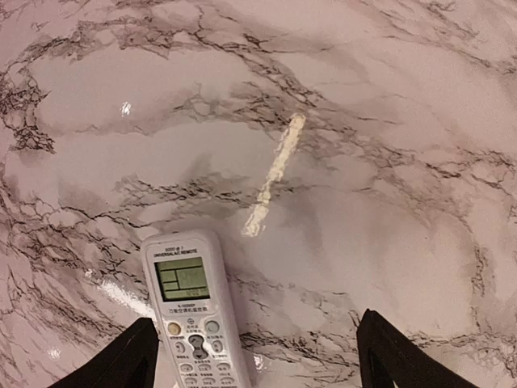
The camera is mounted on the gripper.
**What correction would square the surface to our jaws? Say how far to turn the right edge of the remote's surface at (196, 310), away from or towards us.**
Turn it 5° away from us.

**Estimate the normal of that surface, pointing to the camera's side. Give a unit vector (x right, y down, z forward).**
x=-0.07, y=-0.01, z=-1.00

